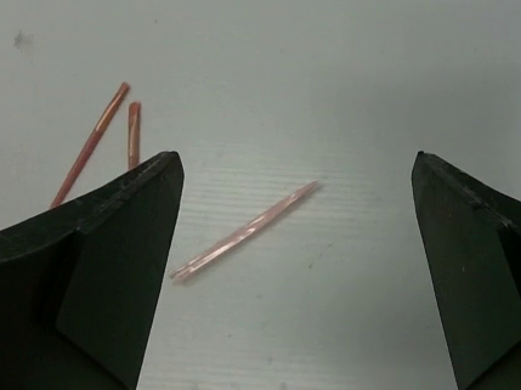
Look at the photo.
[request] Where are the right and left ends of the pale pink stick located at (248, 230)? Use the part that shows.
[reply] (318, 182) and (173, 281)
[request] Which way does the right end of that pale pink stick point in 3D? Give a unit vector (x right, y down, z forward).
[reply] [0.82, -0.55, -0.14]
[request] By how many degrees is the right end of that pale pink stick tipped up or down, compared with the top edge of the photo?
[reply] 34 deg up
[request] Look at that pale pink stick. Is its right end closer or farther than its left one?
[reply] closer
